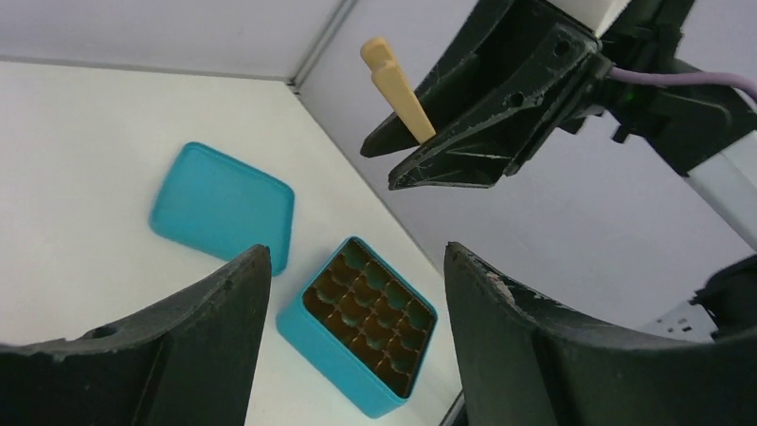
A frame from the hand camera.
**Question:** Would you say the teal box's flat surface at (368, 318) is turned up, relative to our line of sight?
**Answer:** Yes

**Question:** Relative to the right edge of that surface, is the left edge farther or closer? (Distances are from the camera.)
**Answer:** Closer

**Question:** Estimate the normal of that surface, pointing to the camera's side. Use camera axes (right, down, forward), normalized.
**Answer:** x=0.59, y=-0.64, z=-0.49

